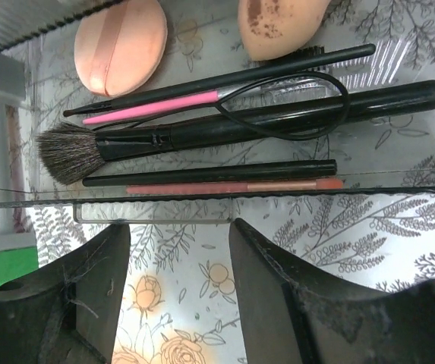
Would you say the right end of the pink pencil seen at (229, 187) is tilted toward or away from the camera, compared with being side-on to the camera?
Toward the camera.

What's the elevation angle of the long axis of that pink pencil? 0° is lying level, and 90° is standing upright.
1°.

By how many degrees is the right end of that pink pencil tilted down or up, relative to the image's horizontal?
2° up.

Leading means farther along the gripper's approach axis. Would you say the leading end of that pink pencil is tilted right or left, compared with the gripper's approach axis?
Left.

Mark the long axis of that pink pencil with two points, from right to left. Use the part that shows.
(342, 184) and (126, 190)

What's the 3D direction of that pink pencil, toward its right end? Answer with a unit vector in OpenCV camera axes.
(0.94, -0.04, -0.35)

